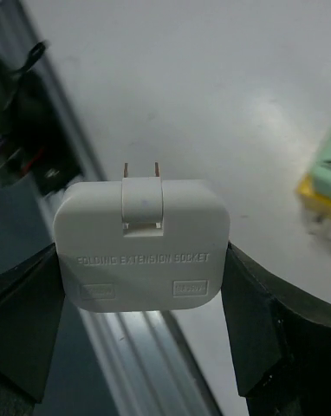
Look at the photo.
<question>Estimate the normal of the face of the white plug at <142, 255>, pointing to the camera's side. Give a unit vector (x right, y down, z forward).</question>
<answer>x=0.08, y=0.41, z=-0.91</answer>
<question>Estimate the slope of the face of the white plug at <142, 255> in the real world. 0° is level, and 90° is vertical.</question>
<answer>46 deg</answer>
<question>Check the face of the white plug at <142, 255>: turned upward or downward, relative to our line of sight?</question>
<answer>down</answer>
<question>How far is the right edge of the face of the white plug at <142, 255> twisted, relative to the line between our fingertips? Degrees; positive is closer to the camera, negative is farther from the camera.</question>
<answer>-4</answer>
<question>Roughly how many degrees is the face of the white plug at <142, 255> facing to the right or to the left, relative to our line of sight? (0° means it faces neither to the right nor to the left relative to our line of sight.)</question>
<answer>right by 1 deg</answer>
